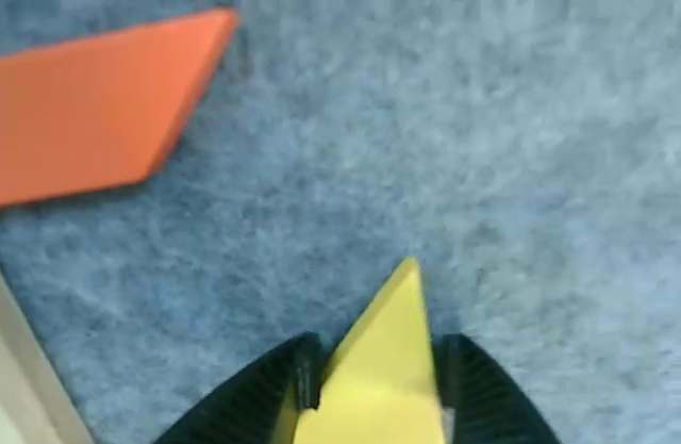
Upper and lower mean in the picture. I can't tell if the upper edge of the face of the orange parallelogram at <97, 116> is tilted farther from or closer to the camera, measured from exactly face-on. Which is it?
closer to the camera

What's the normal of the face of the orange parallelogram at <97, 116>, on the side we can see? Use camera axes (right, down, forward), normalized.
x=-0.04, y=0.32, z=-0.95

